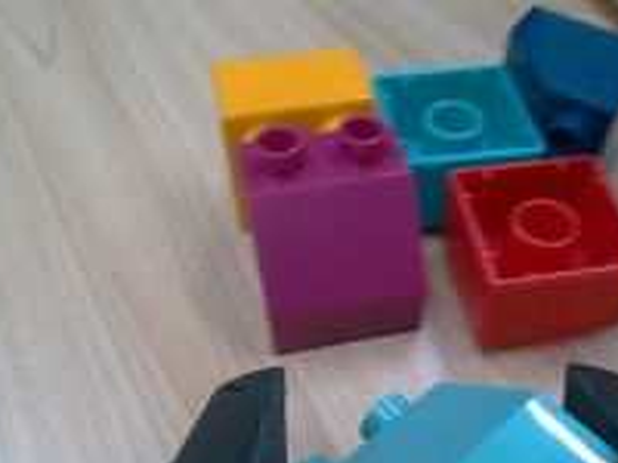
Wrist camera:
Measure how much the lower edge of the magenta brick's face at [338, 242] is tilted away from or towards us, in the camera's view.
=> Away by 2°.
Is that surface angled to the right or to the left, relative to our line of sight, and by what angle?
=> Right by 7°.
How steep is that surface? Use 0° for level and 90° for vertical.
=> 46°.
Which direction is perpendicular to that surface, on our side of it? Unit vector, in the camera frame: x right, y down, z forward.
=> (0.09, 0.01, -1.00)
